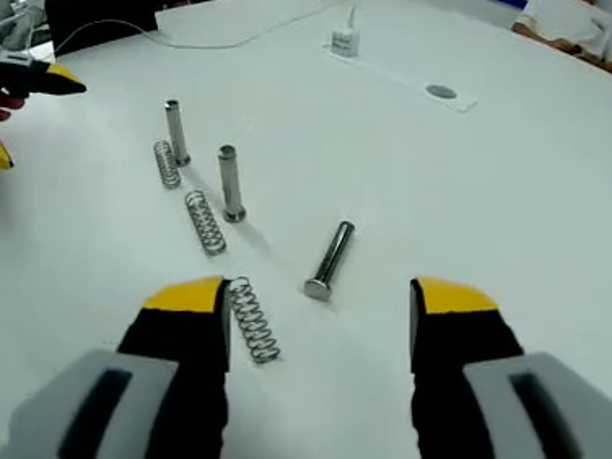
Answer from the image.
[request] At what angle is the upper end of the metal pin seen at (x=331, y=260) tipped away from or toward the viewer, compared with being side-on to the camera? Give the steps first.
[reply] Ends: upper (x=349, y=222); lower (x=313, y=298)
Axis, lower to upper (right, down, forward): (0.38, -0.65, 0.66)
Result: 39° away.
